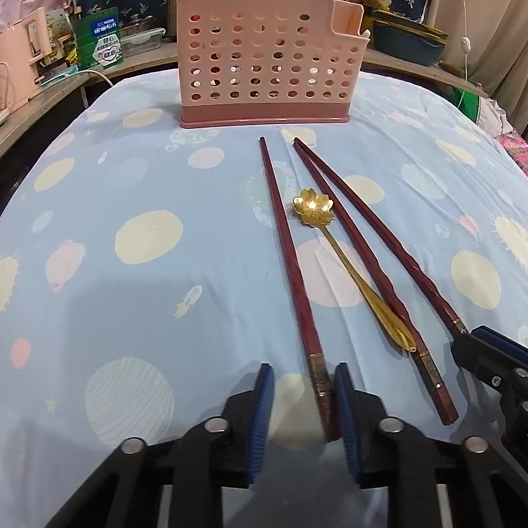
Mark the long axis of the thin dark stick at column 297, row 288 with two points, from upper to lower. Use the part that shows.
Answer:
column 261, row 137 and column 335, row 440
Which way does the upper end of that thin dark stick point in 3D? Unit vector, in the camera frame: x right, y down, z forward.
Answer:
x=-0.14, y=-0.79, z=0.60
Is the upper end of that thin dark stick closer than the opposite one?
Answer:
no
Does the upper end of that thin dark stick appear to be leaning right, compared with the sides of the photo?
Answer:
no
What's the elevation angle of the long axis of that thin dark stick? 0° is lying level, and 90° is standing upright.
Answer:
0 degrees
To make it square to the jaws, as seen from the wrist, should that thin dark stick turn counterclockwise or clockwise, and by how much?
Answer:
turn it 17 degrees clockwise
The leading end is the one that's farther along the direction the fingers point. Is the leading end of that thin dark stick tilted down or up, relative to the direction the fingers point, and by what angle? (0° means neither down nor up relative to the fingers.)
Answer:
45 degrees up
